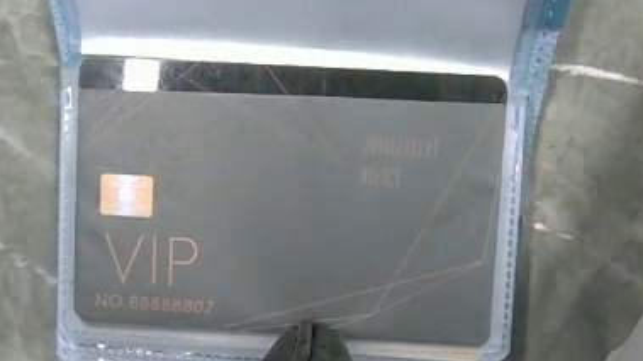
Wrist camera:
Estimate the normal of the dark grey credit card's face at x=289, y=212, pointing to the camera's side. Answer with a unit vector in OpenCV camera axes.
x=-0.05, y=0.00, z=-1.00
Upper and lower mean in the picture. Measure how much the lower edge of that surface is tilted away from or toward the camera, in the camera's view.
Away by 2 degrees
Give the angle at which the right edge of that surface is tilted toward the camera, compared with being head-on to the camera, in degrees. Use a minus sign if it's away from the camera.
5
